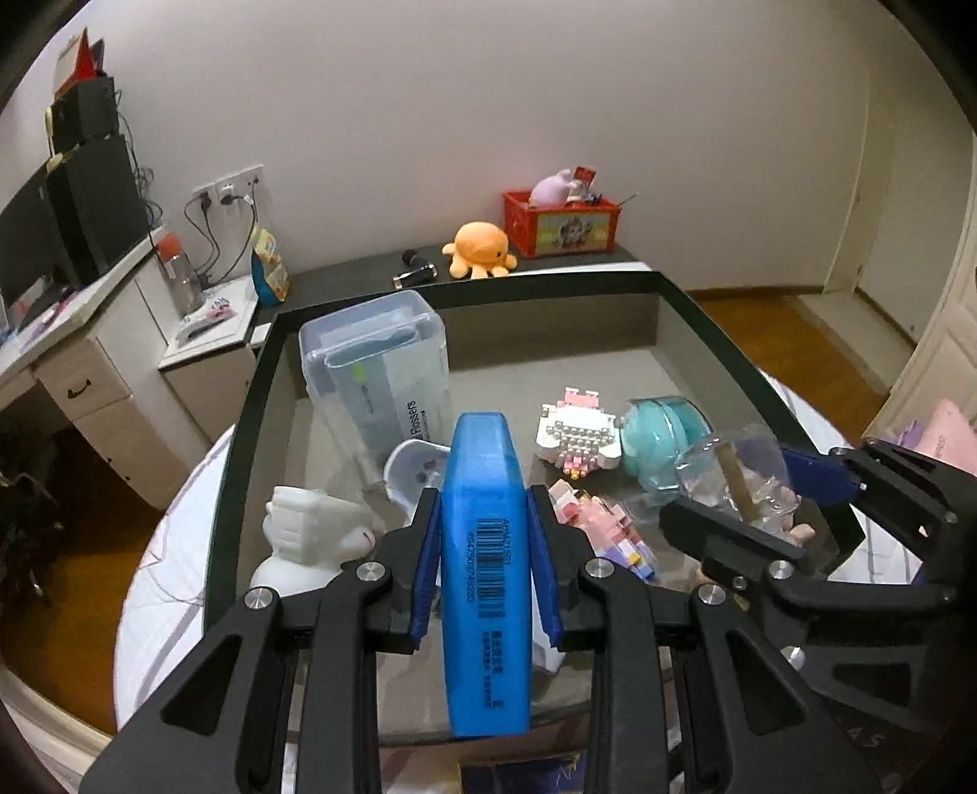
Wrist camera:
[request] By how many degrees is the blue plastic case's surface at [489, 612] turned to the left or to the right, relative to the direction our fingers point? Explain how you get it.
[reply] Normal (right, down, forward): x=0.08, y=-0.49, z=-0.87
Fingers: x=-0.03, y=-0.25, z=0.97
Result: 3 degrees to the right
